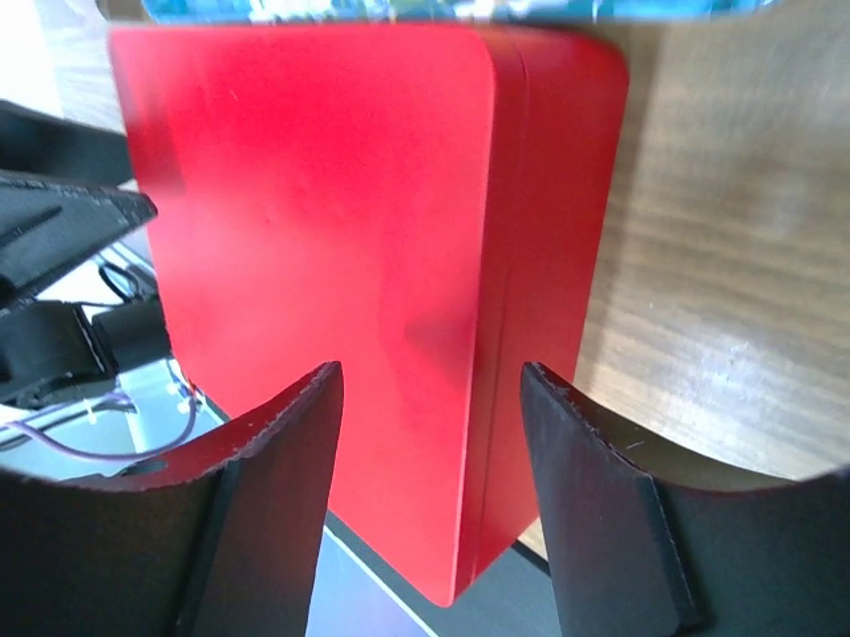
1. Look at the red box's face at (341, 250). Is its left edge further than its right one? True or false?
True.
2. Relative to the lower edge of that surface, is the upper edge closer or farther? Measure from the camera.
Closer.
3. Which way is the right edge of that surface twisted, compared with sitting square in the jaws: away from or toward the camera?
Toward.
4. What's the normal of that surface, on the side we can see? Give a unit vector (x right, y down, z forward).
(-0.69, 0.31, -0.66)
